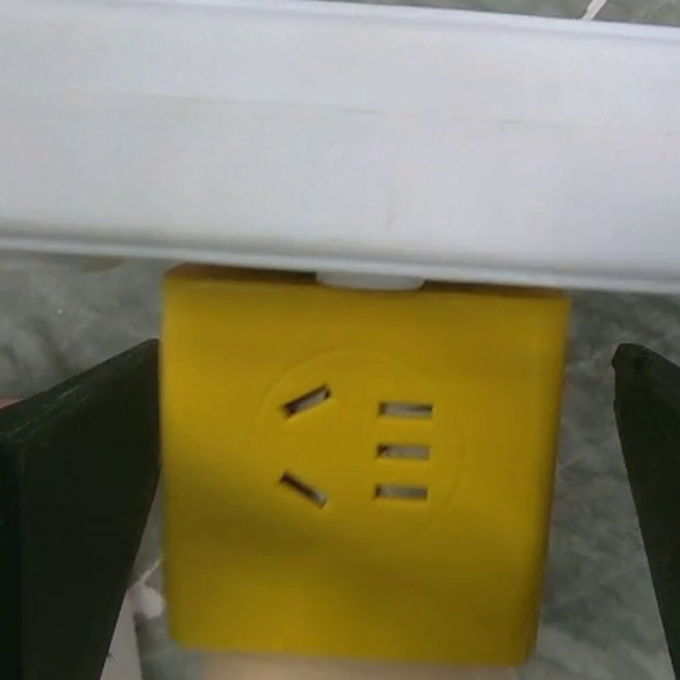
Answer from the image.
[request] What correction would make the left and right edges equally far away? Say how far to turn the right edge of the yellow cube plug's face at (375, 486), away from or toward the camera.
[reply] turn it 6 degrees away from the camera
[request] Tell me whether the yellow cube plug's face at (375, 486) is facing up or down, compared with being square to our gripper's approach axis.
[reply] up
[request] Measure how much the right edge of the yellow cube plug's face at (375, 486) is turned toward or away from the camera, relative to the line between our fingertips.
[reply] 2 degrees toward
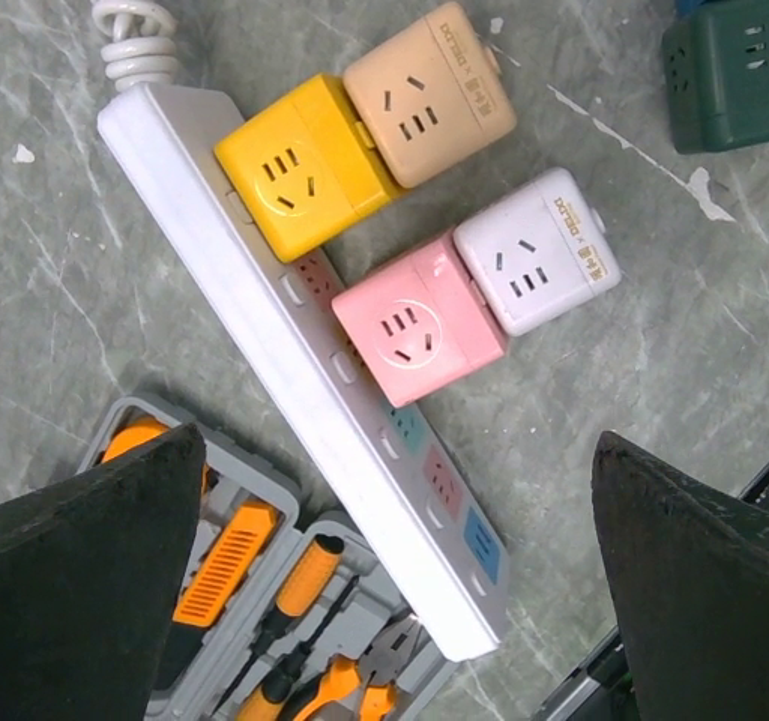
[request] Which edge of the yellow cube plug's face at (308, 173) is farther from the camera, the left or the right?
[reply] left
